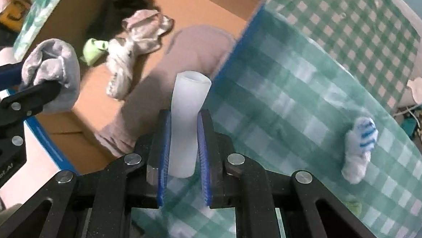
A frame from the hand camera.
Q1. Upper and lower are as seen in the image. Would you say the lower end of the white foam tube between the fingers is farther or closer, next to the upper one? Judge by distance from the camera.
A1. farther

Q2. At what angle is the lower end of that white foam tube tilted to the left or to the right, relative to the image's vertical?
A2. left by 6°

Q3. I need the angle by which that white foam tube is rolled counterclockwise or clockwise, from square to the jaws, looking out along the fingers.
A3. CW by 5°

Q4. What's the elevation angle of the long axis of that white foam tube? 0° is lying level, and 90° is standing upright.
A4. 26°

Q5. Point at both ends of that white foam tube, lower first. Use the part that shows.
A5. x=180, y=177 and x=191, y=71

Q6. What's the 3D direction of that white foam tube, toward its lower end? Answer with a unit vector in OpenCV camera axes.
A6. [-0.13, 0.88, 0.47]

